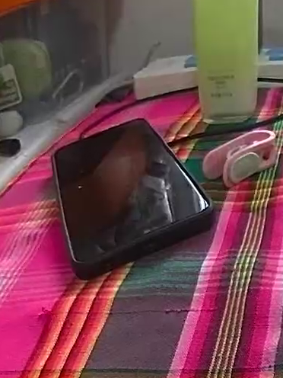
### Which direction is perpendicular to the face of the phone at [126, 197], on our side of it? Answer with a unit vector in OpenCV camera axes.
x=-0.24, y=-0.85, z=-0.48

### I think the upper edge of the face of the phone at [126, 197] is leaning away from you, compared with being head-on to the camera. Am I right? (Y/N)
Y

